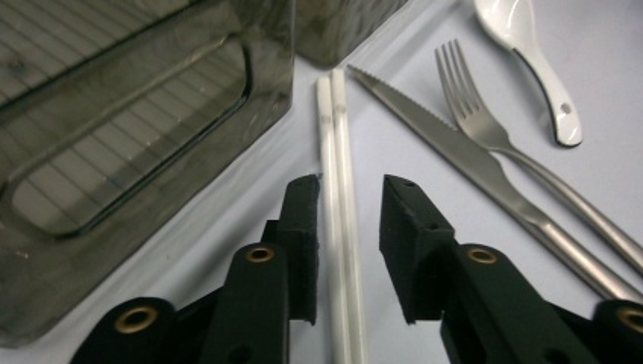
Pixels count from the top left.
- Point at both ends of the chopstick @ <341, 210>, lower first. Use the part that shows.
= <351, 363> and <331, 69>
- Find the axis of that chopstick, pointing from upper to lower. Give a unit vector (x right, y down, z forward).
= x=0.03, y=0.88, z=-0.46
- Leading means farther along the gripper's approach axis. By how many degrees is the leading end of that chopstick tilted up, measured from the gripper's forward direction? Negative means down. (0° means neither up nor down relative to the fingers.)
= 44
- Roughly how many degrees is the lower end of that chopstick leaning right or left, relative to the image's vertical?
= Right by 4 deg.
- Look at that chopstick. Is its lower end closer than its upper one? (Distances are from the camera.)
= Yes.
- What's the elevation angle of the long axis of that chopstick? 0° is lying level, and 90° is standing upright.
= 2 deg.
